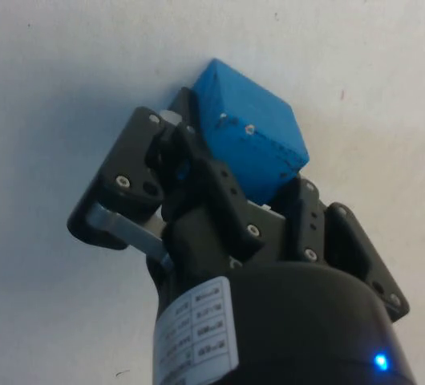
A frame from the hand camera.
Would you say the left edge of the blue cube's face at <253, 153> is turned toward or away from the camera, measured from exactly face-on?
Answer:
Toward the camera.
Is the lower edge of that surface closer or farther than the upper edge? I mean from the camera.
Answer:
Farther.
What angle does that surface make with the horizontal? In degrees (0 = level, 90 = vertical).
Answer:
14°.
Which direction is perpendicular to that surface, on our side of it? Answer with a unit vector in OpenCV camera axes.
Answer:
[0.11, 0.46, -0.88]
